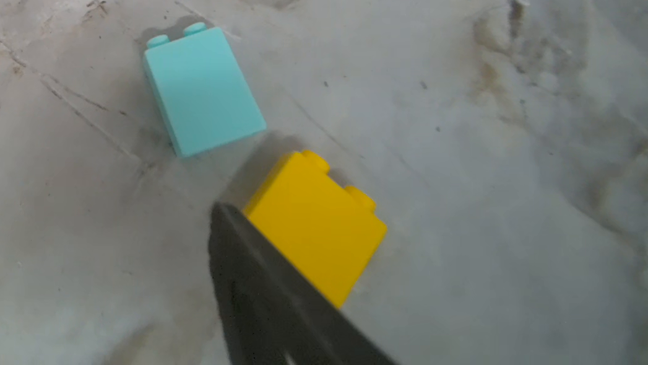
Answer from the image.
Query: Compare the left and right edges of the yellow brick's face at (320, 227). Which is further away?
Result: the right edge
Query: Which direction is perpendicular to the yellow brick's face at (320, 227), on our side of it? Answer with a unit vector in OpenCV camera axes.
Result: x=0.38, y=-0.07, z=-0.92
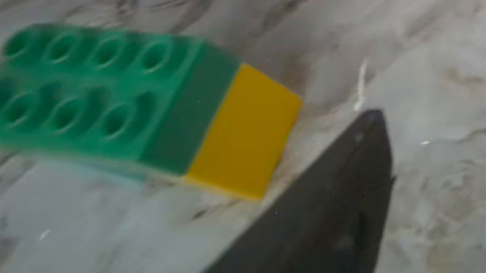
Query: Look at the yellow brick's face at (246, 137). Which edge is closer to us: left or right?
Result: the left edge
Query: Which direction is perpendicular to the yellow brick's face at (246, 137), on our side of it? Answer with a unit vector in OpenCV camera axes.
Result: x=0.74, y=0.21, z=-0.65
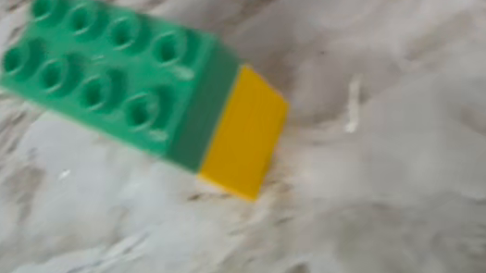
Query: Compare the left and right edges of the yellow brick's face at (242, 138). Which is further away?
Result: the right edge
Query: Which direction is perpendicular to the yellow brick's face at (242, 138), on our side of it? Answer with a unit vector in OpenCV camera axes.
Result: x=0.82, y=0.31, z=-0.49
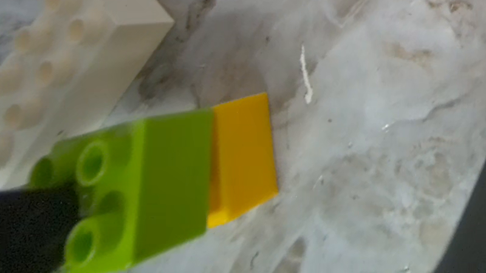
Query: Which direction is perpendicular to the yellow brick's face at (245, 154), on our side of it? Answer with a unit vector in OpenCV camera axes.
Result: x=0.63, y=-0.13, z=-0.77
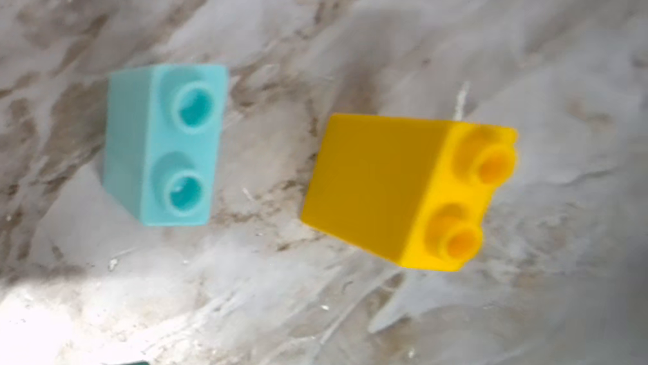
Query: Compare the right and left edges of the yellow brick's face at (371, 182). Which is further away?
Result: the left edge
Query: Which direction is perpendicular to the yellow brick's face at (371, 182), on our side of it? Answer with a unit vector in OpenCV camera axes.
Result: x=-0.78, y=-0.09, z=-0.62
